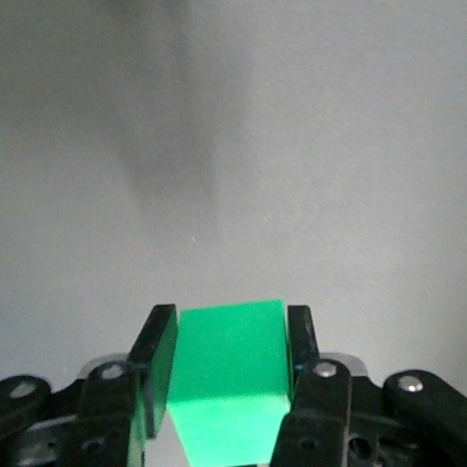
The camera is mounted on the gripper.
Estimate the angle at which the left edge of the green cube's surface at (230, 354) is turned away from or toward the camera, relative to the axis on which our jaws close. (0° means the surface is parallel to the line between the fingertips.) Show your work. Normal (right, down, forward): x=-0.12, y=-0.77, z=-0.63
Line between the fingertips: x=1.00, y=-0.01, z=-0.07
Result: 4 degrees away
